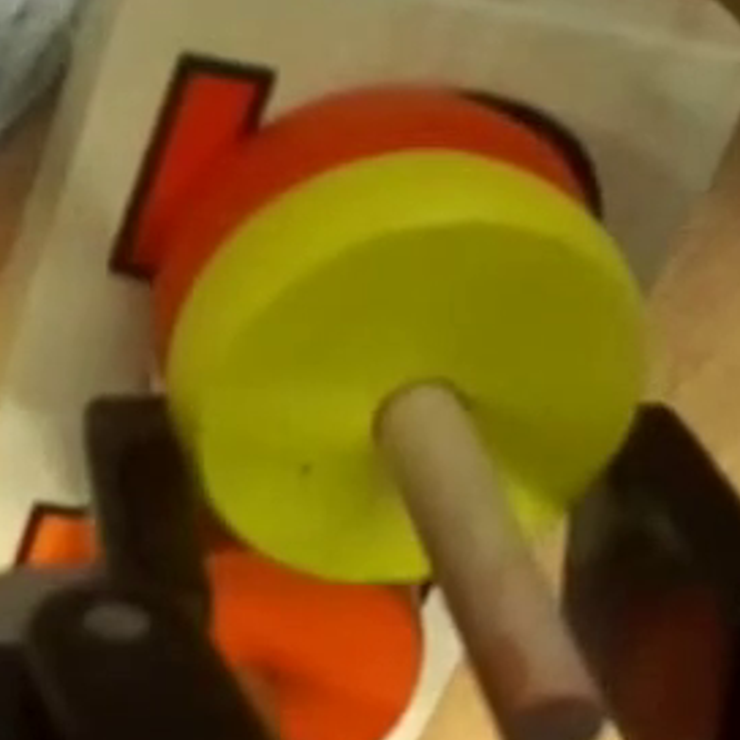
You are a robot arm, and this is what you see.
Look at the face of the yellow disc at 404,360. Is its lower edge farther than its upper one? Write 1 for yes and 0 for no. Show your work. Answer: Normal (right, down, forward): [0.22, 0.53, -0.82]
Result: 1
